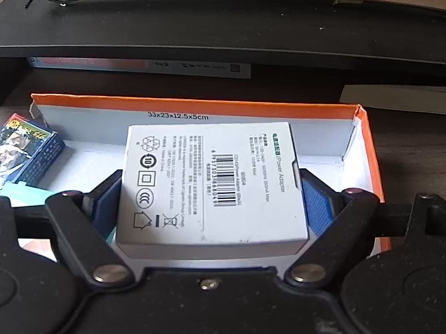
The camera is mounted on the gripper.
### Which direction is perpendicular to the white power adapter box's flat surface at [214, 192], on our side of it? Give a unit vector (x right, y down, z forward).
(0.01, -0.48, -0.88)

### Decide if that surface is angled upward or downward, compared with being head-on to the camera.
up

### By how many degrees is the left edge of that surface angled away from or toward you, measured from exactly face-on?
0 degrees

